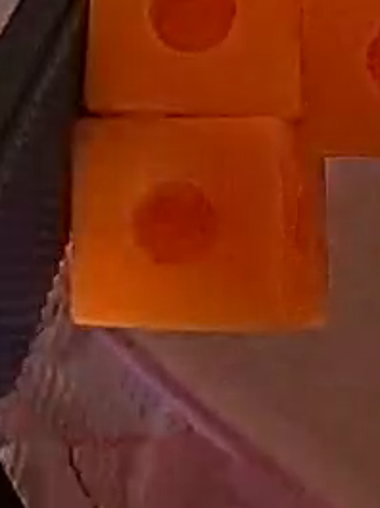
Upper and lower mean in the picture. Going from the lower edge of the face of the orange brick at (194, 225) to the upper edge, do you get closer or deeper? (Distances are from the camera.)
Closer
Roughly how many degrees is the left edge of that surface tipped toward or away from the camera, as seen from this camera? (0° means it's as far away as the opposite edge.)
Away by 8°
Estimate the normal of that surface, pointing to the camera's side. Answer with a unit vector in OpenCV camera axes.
(-0.14, 0.26, -0.96)
